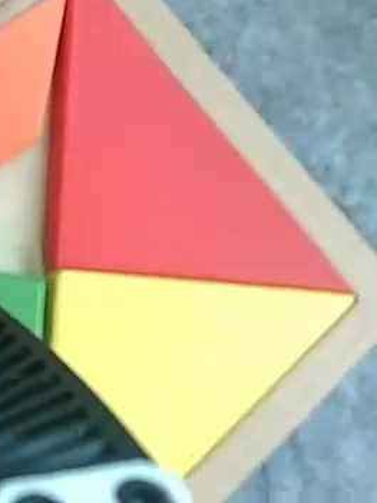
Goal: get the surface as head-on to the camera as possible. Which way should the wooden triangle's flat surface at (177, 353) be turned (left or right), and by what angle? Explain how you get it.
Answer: Normal (right, down, forward): [0.45, 0.03, -0.89]
Result: Turn it 26 degrees left
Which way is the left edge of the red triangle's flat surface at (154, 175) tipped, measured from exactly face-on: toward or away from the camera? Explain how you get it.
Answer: Normal (right, down, forward): [0.46, 0.01, -0.89]
Result: Toward
